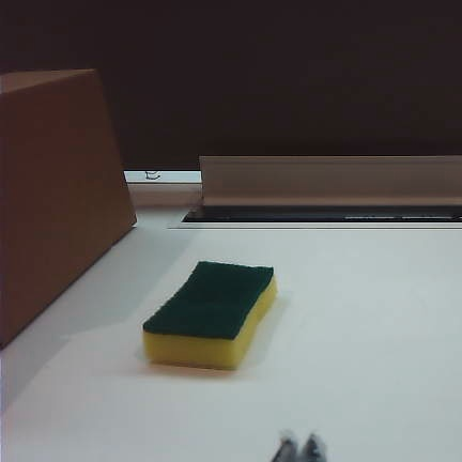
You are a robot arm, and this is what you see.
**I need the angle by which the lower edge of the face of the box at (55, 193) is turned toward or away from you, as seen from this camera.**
toward by 3 deg

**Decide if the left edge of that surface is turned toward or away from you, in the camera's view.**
toward

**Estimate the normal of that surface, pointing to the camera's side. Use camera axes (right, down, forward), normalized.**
(0.96, 0.00, -0.29)

